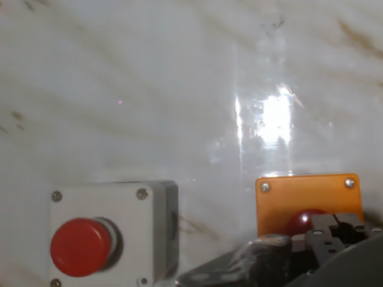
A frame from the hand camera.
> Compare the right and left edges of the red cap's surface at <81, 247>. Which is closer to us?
Right
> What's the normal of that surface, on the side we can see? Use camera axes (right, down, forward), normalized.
(-0.17, -0.08, -0.98)
